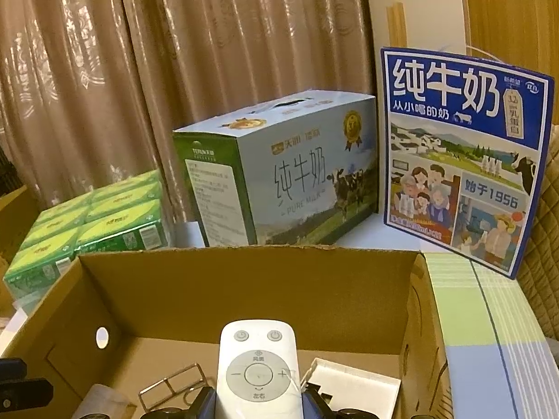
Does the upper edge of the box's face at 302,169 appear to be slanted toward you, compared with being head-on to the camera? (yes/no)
yes
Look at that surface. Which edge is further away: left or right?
the right edge
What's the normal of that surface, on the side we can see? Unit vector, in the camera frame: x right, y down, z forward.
[0.72, 0.22, -0.66]
